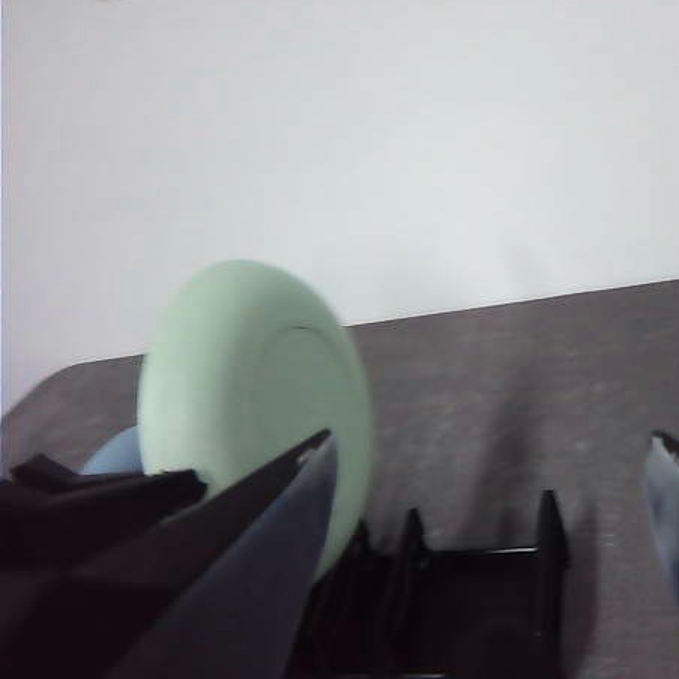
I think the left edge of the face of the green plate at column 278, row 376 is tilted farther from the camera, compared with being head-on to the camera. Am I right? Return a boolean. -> false
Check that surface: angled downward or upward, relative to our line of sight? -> up
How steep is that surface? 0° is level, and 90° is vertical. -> 85 degrees
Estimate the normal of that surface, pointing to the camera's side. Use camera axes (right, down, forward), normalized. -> (0.85, -0.16, -0.50)
